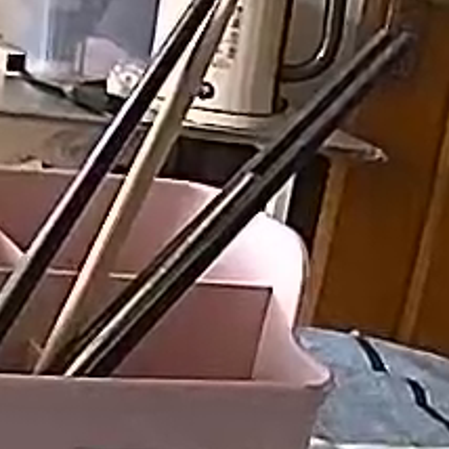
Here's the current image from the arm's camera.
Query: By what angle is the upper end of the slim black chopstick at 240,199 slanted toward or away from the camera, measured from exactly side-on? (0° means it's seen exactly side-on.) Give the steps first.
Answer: Ends: upper 408,22; lower 72,378
Axis, lower to upper (right, down, forward): x=0.68, y=-0.73, z=0.02
Result: away by 3 degrees
